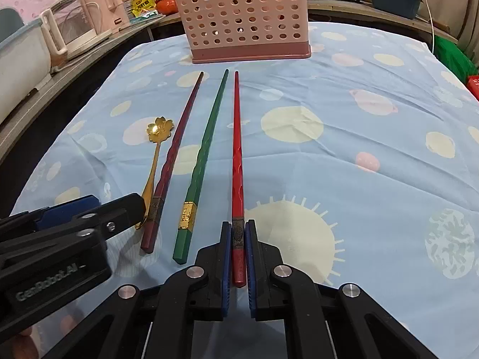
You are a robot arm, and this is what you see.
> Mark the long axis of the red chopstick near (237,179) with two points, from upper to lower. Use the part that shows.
(236,71) and (239,287)
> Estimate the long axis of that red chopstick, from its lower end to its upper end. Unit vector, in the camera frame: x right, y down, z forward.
[-0.01, -0.77, 0.64]
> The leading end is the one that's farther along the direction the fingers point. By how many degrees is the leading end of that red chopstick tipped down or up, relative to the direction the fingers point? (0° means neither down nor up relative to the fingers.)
up by 35 degrees
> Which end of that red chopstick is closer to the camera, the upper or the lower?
lower
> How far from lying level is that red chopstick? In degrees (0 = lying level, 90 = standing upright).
2 degrees
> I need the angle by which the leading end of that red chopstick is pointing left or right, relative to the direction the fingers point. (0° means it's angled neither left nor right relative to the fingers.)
left by 1 degree
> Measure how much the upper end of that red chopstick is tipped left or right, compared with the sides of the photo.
left by 1 degree
